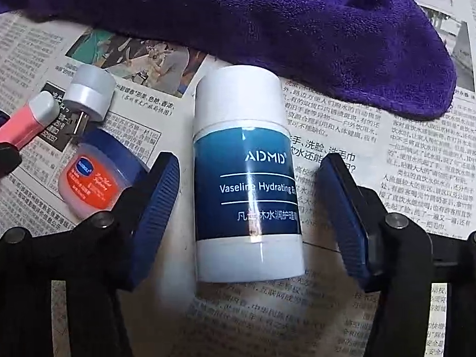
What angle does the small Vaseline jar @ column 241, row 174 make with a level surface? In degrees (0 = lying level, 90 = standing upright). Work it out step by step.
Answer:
Ends: upper column 233, row 65; lower column 251, row 281
Axis, lower to upper (right, down, forward): x=-0.07, y=-0.96, z=0.26
Up: x=-0.08, y=-0.29, z=-0.95
Result: 2°
